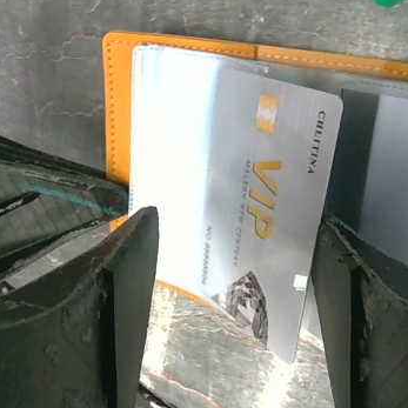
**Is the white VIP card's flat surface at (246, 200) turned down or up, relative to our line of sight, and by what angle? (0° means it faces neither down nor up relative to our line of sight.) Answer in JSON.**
{"direction": "down", "degrees": 14}

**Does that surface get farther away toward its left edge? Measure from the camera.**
Yes

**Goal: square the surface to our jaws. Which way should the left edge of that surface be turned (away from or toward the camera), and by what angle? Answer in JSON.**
{"turn": "toward", "degrees": 44}

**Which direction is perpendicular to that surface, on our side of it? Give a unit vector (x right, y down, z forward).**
[-0.74, 0.18, -0.64]

